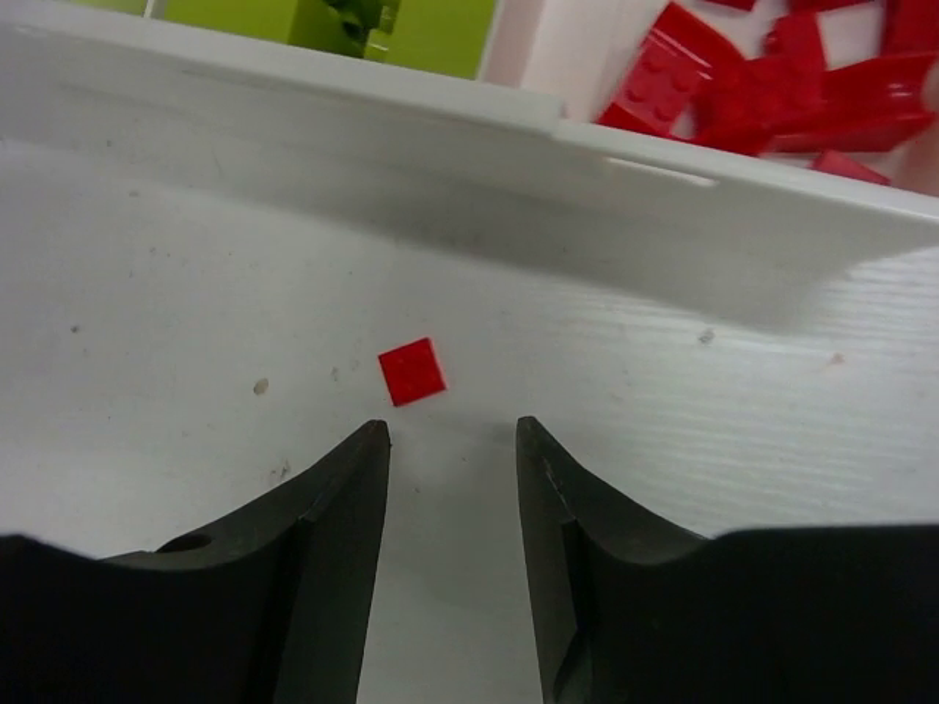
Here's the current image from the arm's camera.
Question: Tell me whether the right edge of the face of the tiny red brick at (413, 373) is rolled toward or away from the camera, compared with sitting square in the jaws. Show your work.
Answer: Normal (right, down, forward): (-0.19, -0.05, -0.98)
Line between the fingertips: (1.00, -0.01, -0.01)
Result: Toward

